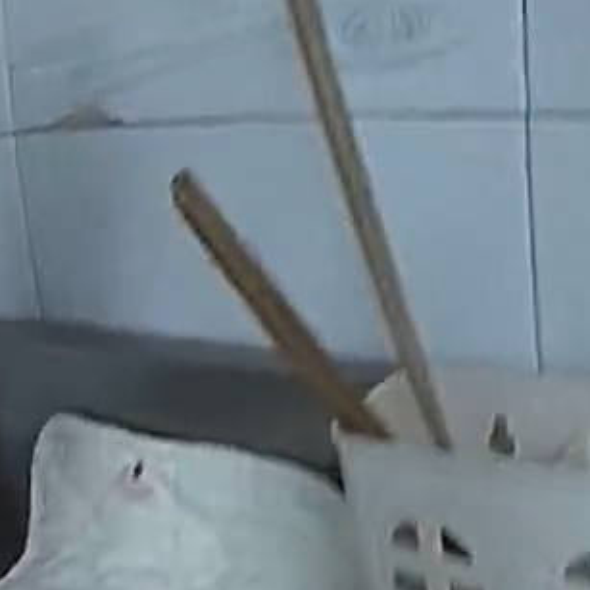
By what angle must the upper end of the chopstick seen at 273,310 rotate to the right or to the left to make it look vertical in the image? turn it 37 degrees to the right
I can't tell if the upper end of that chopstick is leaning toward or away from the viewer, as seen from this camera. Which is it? toward the viewer
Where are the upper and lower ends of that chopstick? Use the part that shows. 173,175 and 377,444
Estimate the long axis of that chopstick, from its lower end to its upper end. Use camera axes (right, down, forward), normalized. x=-0.57, y=-0.75, z=-0.34
